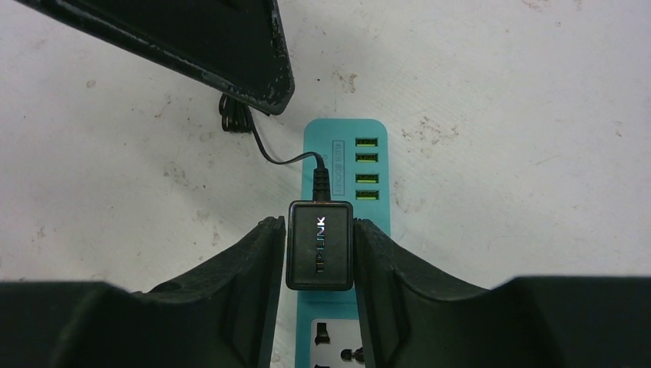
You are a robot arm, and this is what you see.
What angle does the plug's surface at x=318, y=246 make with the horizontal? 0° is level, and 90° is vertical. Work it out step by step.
Normal (right, down, forward): (-0.01, -0.26, -0.97)
Up: (-0.02, -0.27, -0.96)
Result: 1°.
